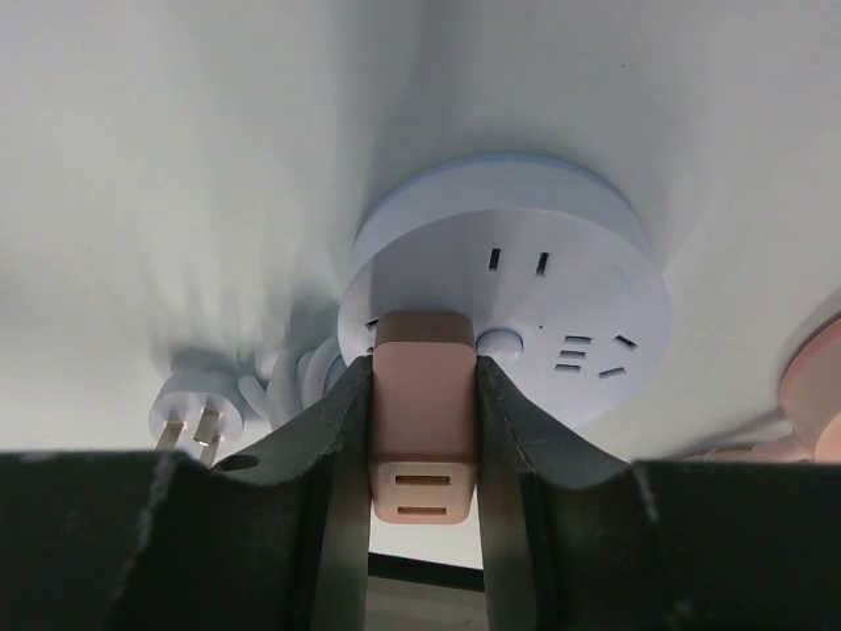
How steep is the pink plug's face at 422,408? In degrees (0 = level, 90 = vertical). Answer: 73°
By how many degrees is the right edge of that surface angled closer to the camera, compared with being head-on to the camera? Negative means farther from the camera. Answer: -2
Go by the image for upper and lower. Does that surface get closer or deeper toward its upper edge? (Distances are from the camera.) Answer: Deeper
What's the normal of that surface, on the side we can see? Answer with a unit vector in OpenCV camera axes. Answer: (0.03, -0.46, -0.89)
